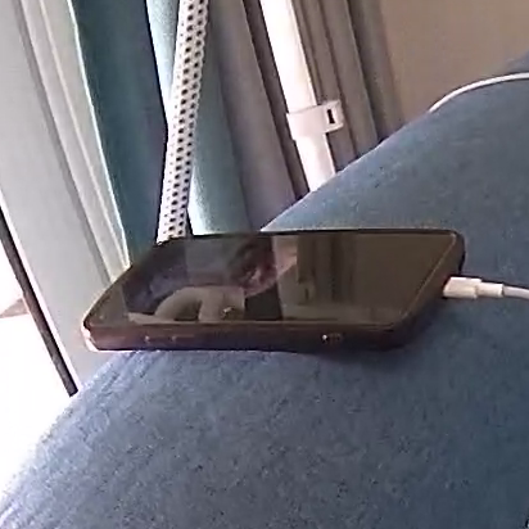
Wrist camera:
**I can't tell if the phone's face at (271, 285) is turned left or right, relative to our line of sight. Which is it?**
Left.

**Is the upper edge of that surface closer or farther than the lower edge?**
Farther.

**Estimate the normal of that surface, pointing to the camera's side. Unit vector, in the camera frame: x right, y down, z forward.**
[-0.25, -0.86, -0.46]

